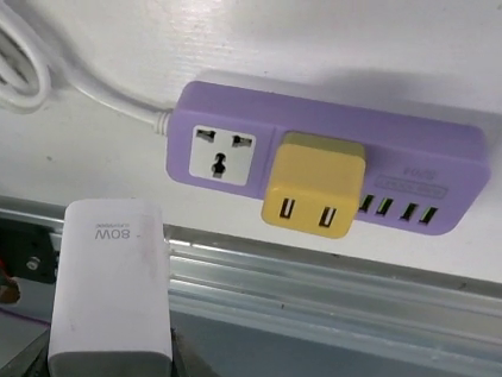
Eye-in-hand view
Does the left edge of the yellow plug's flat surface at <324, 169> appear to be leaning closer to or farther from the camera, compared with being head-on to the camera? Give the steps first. Normal (right, down, forward): [0.15, -0.75, -0.65]
Result: closer
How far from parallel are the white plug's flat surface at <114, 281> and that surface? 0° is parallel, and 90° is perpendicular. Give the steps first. Normal (right, down, forward): [0.14, -0.74, -0.66]
Other normal: [0.15, -0.75, -0.65]
Result: 1 deg
